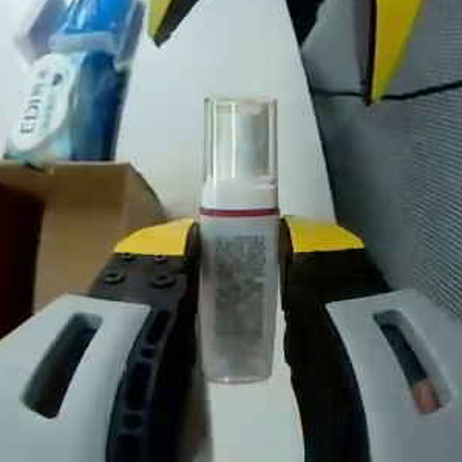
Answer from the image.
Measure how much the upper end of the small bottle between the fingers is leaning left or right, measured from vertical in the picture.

2 degrees right

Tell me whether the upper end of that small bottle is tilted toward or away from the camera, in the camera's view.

toward the camera

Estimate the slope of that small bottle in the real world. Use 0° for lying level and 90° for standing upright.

23 degrees

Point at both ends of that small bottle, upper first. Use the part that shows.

(245, 99) and (233, 382)

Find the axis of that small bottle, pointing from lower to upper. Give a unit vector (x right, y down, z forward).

[0.04, -0.99, -0.15]

